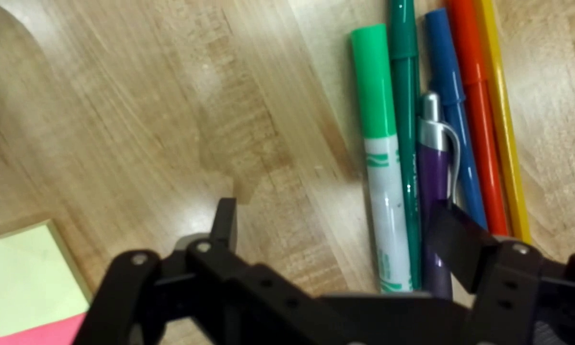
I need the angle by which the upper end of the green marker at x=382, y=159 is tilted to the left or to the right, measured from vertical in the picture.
7° left.
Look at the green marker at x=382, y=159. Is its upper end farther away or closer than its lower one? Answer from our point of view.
Closer.
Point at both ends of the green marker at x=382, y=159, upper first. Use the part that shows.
x=367, y=26 and x=398, y=291
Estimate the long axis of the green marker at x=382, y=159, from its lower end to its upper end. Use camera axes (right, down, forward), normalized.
x=-0.18, y=-0.95, z=-0.27
